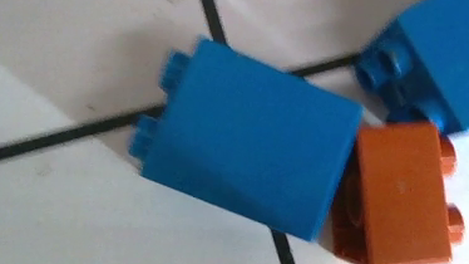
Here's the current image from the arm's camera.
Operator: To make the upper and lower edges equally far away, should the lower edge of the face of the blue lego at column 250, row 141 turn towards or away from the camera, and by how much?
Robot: turn it away from the camera by 6°
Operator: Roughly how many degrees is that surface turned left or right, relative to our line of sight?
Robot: right by 4°
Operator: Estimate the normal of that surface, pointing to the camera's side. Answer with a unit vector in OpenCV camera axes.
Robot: (0.03, -0.12, -0.99)
